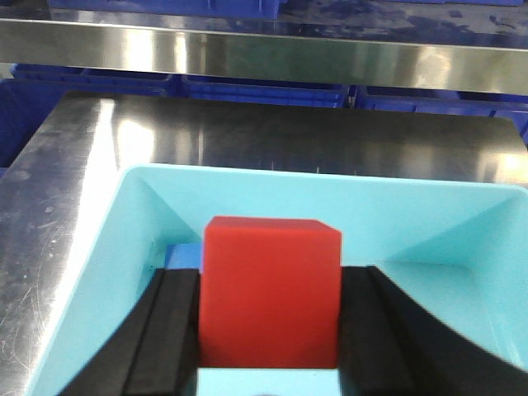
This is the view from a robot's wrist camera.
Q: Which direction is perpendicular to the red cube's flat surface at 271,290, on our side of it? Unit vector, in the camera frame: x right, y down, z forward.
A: x=0.08, y=0.20, z=-0.98
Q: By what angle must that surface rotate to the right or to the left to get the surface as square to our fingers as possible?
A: turn it 4 degrees left
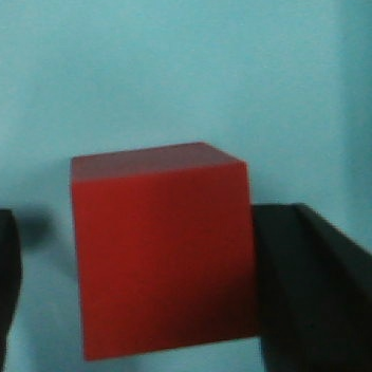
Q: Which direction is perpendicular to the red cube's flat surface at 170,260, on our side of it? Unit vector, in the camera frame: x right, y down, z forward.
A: x=0.17, y=0.15, z=-0.98
